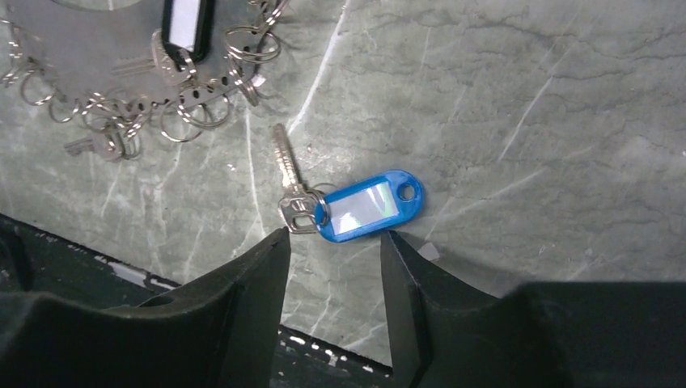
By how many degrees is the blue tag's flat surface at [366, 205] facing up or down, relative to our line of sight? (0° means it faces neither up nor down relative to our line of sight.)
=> down by 14°
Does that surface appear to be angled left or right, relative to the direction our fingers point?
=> left
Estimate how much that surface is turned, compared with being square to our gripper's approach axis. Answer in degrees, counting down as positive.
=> -37
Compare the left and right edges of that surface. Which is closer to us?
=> right
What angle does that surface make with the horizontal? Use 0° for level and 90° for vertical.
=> 8°
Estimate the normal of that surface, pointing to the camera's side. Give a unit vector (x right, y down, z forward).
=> x=-0.39, y=0.21, z=-0.90
